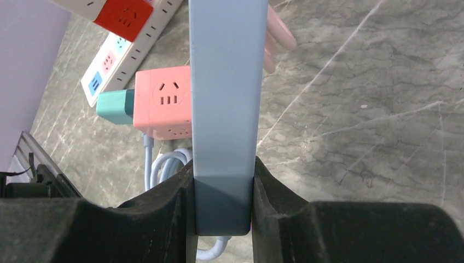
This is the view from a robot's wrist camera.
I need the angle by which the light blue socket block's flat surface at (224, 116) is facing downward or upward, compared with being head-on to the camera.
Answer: 19 degrees down
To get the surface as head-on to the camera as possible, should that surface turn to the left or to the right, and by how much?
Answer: Turn it 4 degrees right
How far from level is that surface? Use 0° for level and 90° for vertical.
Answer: 46 degrees
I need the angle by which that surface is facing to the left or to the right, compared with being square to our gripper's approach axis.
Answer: 1 degree left
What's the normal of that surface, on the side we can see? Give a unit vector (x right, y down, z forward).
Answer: (-0.03, 0.39, -0.92)
